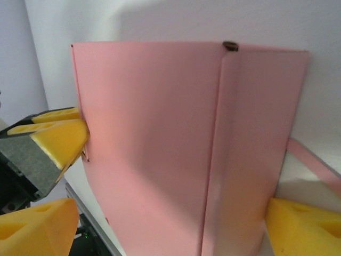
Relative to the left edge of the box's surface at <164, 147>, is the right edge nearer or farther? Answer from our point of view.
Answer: nearer
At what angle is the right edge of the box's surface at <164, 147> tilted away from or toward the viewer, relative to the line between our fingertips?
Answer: toward the viewer by 50 degrees
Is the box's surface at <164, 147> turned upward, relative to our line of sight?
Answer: no
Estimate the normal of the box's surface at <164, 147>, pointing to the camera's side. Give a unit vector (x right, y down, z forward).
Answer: [-0.77, 0.23, -0.59]
